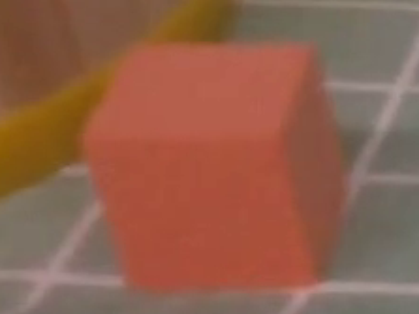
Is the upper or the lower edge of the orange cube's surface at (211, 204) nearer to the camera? Upper
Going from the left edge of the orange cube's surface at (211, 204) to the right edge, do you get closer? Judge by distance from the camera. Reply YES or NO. YES
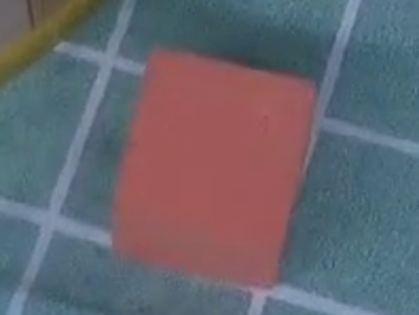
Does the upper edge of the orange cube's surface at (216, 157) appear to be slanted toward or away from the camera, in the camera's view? Away
